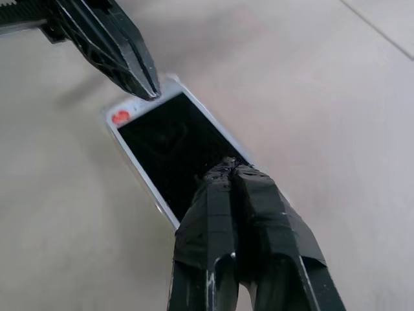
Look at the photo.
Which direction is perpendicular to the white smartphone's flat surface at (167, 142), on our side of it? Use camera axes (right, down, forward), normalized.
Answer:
x=-0.01, y=-0.43, z=-0.90
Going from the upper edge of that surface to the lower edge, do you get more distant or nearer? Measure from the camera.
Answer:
nearer
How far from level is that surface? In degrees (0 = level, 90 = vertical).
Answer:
2 degrees
